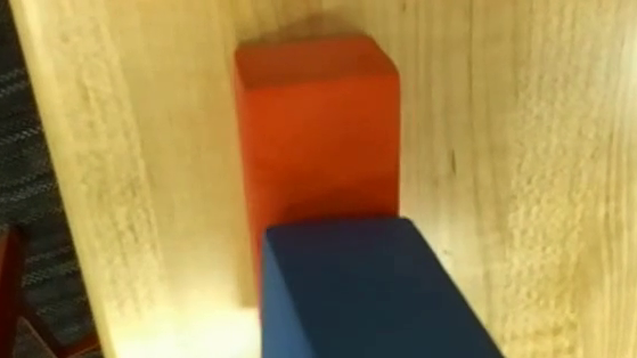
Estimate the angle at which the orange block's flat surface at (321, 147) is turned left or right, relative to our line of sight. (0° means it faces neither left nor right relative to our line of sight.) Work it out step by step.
Normal (right, down, forward): x=0.11, y=0.36, z=-0.93
Result: 7° right
